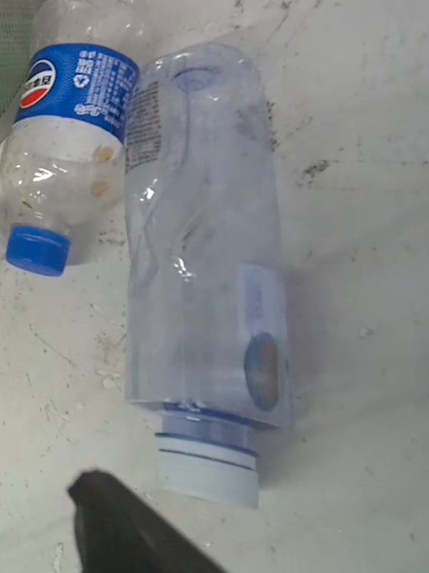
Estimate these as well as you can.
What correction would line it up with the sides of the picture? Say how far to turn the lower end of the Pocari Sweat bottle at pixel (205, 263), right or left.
Turn it 2° left

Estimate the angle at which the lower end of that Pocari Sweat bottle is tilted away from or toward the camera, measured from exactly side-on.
20° toward

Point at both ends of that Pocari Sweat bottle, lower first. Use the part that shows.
(215, 500) and (196, 45)

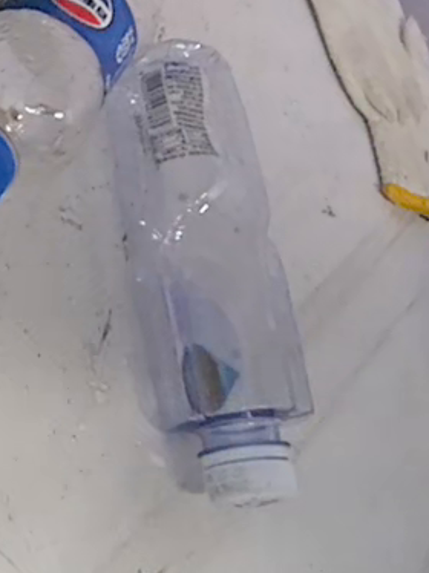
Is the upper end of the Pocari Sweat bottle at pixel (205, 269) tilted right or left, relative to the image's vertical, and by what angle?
12° left

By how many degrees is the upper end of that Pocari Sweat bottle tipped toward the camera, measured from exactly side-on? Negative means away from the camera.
-16

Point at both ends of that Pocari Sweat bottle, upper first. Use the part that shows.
(159, 46) and (254, 506)

